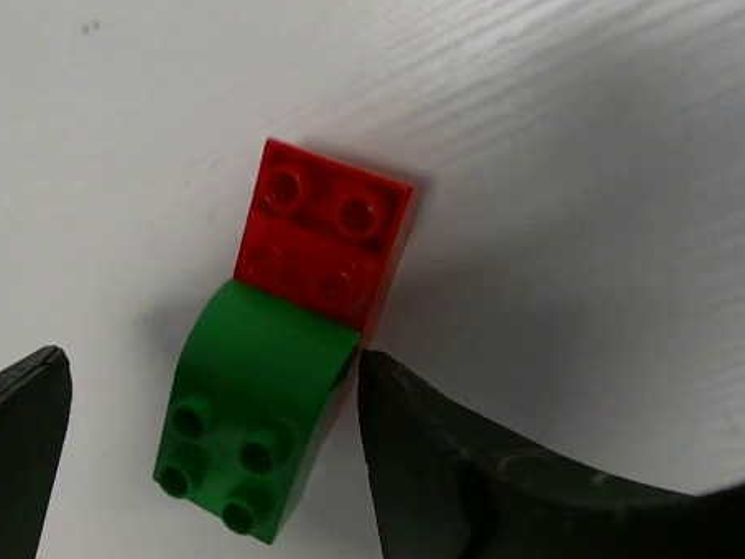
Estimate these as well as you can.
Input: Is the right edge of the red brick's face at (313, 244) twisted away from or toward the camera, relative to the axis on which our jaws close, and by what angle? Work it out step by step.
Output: Normal (right, down, forward): x=-0.20, y=0.18, z=-0.96
Line between the fingertips: x=0.98, y=0.00, z=0.20
Result: 23 degrees toward
